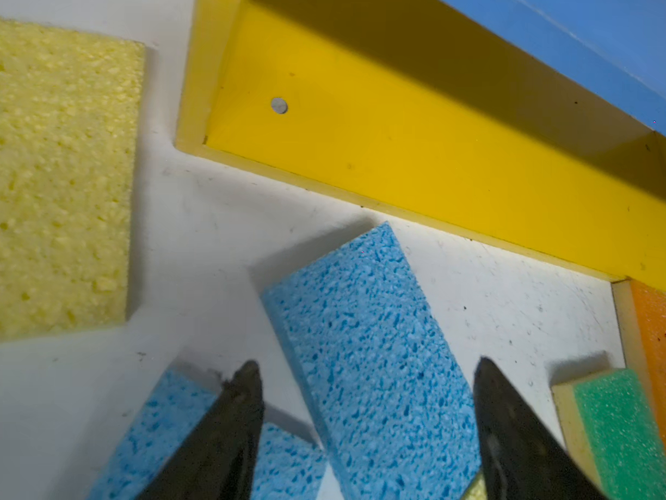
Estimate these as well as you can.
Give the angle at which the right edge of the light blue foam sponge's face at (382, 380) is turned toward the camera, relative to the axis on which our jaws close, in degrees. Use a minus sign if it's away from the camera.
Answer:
-27
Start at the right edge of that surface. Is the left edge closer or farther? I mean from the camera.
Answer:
Closer.
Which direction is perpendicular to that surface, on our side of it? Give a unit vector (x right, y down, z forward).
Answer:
[0.39, -0.23, -0.89]
